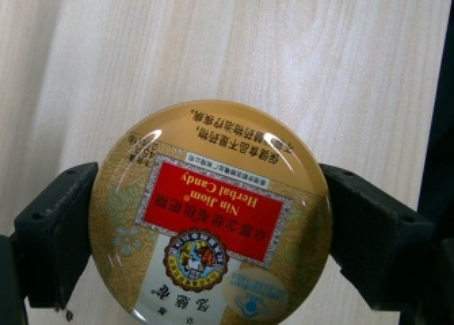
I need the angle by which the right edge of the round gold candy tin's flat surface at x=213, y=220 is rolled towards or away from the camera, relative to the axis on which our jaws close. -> 1 degree towards
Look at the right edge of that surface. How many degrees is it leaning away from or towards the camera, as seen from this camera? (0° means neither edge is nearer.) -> 5 degrees away
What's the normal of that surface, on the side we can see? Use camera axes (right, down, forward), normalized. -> (0.14, 0.00, -0.99)
